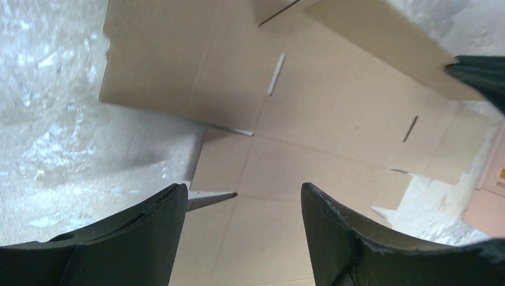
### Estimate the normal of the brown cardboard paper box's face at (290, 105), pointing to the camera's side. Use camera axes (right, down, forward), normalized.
[0.41, 0.34, -0.85]

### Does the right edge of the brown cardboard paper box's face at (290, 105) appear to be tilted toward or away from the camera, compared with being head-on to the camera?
Away from the camera

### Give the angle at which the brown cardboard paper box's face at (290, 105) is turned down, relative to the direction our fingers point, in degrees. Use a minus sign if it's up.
-25

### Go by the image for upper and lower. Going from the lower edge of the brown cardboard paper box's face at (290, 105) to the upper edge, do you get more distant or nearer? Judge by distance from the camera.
Nearer

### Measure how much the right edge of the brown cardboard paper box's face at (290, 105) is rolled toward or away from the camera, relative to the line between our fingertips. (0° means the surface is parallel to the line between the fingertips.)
25 deg away from the camera

